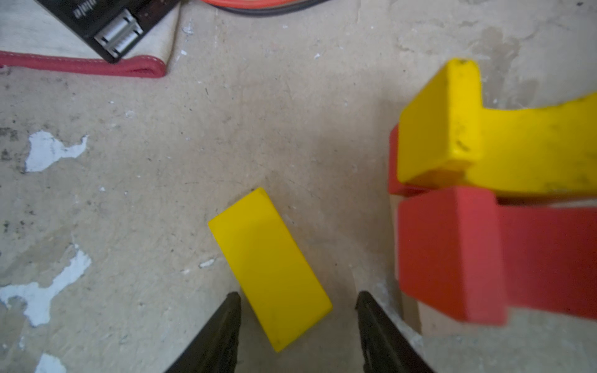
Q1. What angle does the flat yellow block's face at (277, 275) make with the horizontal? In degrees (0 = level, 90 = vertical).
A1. 2 deg

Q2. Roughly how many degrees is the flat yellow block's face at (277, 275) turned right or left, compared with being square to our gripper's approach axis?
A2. 2 deg right

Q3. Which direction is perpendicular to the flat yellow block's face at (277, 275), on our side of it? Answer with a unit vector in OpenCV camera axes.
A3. x=0.04, y=-0.22, z=-0.97

